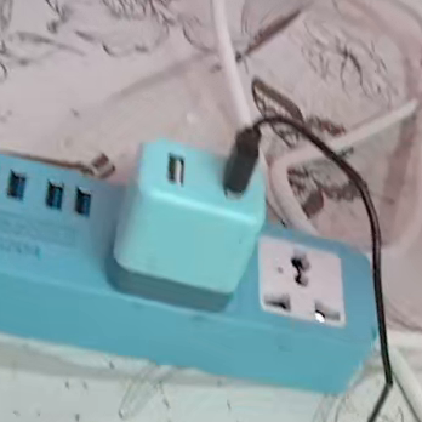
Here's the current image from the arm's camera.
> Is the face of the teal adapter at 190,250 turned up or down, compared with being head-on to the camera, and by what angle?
45° down
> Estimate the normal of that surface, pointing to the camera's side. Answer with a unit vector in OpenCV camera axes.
x=-0.04, y=0.68, z=-0.74
